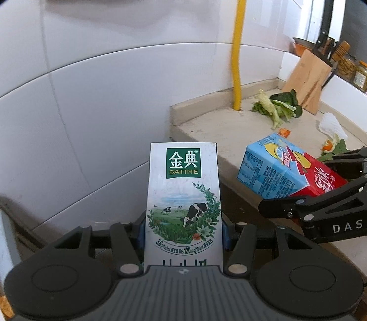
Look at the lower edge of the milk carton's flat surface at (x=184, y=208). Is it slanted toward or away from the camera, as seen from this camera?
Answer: Toward
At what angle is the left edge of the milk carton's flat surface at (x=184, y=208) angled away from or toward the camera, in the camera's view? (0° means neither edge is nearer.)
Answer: Away by 1 degree
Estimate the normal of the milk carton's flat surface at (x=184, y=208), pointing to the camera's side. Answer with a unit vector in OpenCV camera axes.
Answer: [-0.02, -0.47, -0.88]
